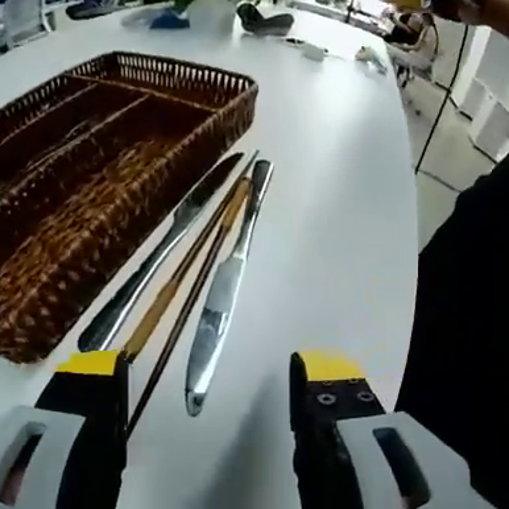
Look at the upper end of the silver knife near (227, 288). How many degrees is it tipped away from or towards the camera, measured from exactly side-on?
Away by 34 degrees.
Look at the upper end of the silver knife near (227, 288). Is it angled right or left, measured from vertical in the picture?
Right.
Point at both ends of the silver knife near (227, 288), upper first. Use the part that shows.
(265, 160) and (182, 413)
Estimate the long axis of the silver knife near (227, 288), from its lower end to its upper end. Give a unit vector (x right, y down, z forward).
x=0.21, y=-0.80, z=0.57
